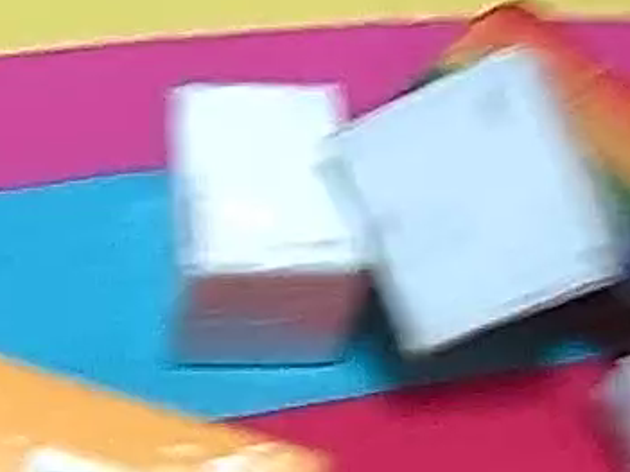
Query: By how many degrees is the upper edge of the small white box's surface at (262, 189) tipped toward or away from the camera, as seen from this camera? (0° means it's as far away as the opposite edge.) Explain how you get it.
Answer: Normal (right, down, forward): [0.16, -0.53, -0.83]
Result: Away by 35°.
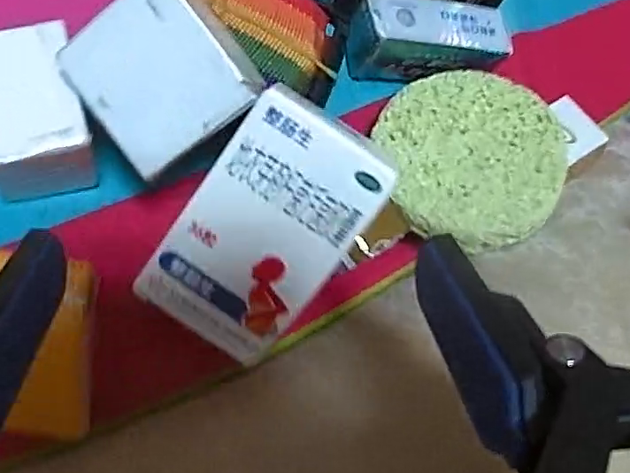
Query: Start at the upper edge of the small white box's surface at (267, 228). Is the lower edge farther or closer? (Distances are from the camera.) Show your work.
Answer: Normal (right, down, forward): [-0.02, 0.26, -0.97]
Result: Farther.
